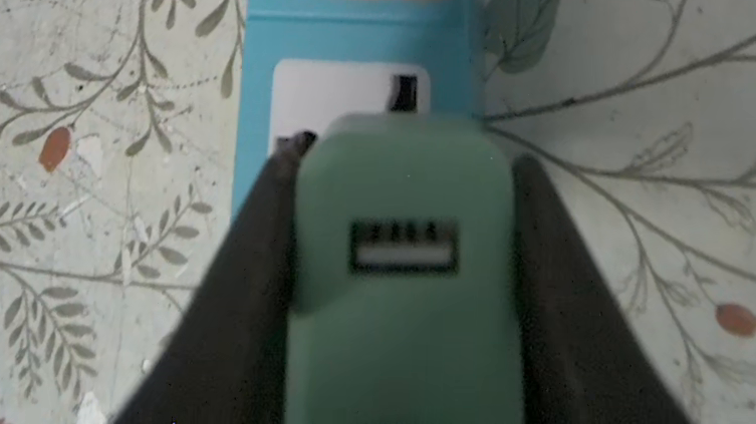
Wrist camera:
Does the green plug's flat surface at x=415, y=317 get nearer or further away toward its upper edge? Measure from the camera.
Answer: nearer
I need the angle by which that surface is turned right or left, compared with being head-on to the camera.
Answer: 0 degrees
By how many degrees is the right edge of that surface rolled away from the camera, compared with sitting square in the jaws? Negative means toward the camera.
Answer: -1
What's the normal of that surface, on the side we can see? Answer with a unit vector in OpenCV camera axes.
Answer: (-0.05, 0.22, -0.97)
